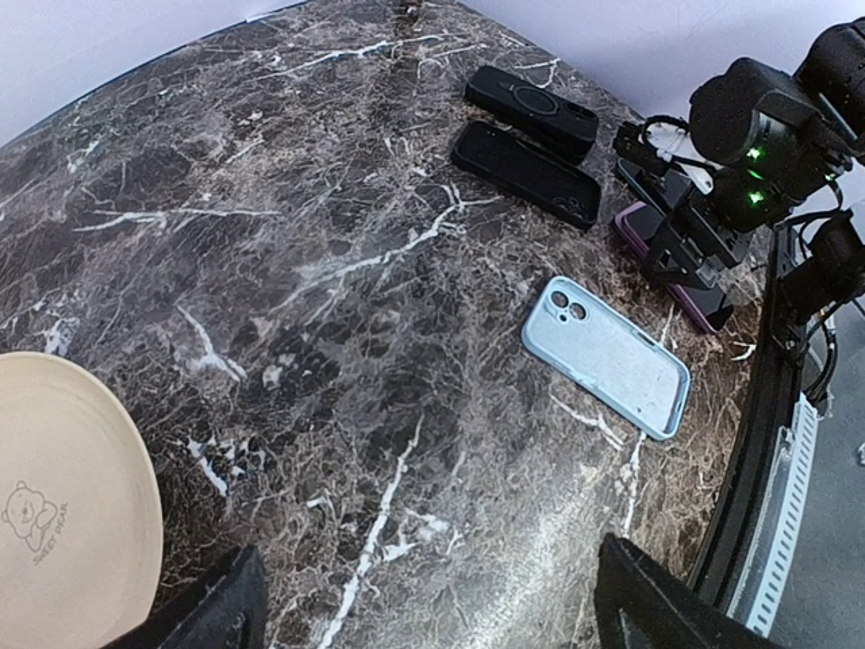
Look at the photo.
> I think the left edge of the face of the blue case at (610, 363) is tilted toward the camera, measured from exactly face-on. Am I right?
yep
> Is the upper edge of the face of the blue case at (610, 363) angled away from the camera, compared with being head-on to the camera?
yep
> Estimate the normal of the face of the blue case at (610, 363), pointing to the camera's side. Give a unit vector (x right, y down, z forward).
[0.26, -0.47, -0.85]
